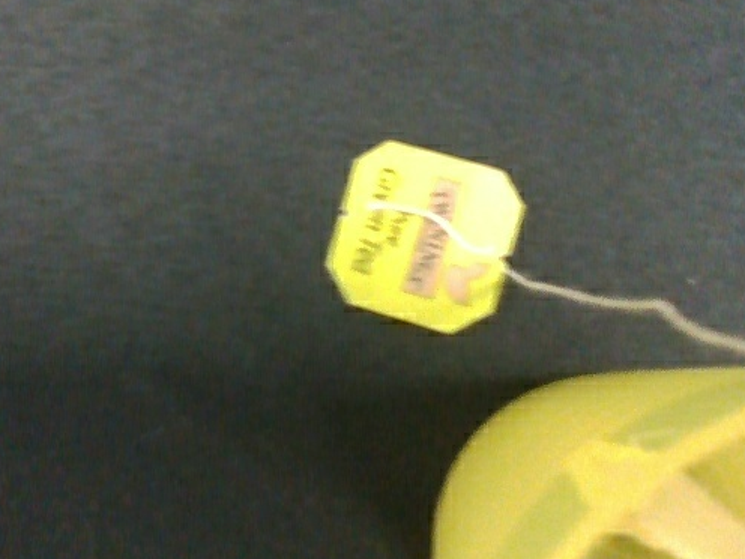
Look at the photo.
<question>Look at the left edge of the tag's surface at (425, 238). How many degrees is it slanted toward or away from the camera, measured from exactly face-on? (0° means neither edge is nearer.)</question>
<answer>6 deg toward</answer>
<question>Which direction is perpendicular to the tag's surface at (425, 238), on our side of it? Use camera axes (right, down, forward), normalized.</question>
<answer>x=0.04, y=0.02, z=-1.00</answer>
